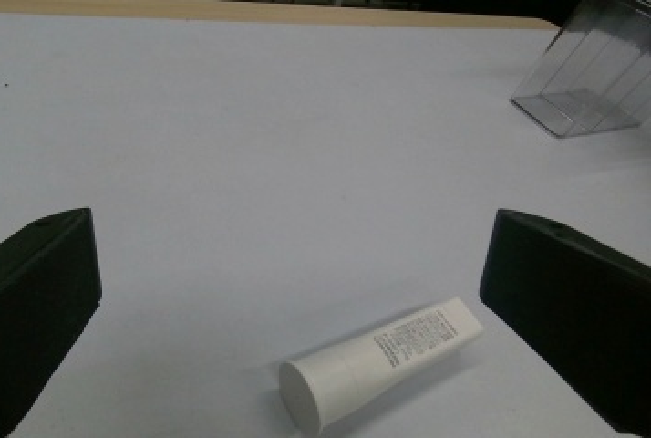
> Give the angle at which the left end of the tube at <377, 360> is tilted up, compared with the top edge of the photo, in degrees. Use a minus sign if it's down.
-27
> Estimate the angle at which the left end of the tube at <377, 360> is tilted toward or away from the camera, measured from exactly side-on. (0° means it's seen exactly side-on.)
toward the camera by 37 degrees
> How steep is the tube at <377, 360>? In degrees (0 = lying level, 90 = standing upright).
2 degrees
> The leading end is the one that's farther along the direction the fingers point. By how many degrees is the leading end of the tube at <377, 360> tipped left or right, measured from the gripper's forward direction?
right by 60 degrees
